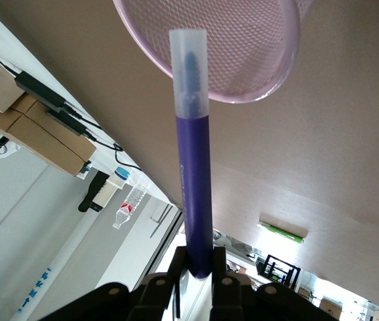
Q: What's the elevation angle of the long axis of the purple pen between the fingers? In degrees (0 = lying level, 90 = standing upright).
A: 38°.
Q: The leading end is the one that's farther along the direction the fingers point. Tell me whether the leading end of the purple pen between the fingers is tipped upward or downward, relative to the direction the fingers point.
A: Down.
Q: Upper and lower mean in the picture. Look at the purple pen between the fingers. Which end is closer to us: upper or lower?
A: Upper.
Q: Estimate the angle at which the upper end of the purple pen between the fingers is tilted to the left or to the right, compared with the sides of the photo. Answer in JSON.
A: {"direction": "left", "degrees": 3}
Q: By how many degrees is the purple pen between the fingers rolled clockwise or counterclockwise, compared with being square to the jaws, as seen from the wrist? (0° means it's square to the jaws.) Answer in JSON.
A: {"direction": "none", "degrees": 0}
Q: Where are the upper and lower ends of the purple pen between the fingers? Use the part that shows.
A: 188,29 and 201,278
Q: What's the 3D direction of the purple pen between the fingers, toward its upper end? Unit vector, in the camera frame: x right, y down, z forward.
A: (-0.06, -0.93, -0.36)
